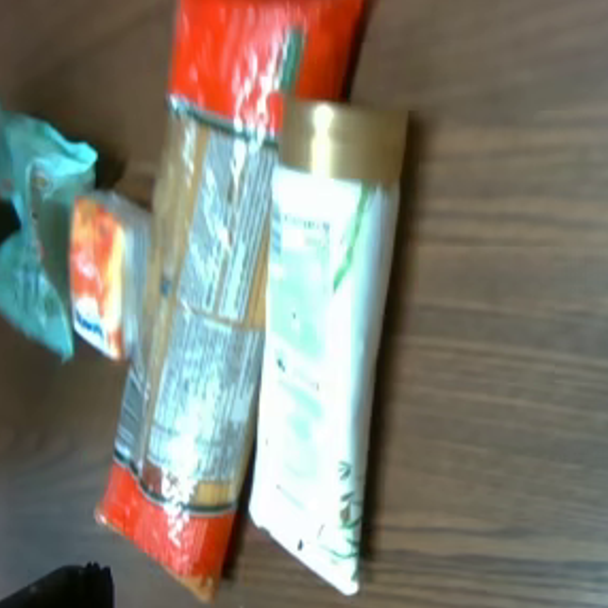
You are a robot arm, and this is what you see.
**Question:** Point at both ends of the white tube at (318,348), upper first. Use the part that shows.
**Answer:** (338,104) and (299,593)

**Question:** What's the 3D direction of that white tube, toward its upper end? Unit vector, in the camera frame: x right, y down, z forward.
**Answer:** x=0.07, y=-0.93, z=-0.37

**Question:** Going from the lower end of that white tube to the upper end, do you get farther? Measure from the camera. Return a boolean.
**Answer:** false

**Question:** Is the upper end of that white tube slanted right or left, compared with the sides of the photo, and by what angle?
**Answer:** 4° right

